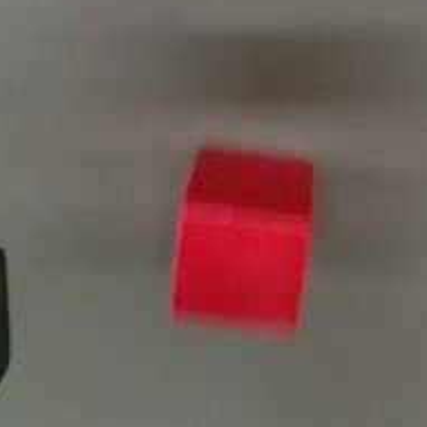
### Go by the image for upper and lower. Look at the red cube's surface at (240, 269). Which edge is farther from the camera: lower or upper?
Lower

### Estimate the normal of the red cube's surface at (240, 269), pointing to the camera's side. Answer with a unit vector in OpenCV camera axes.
(-0.10, 0.52, -0.85)

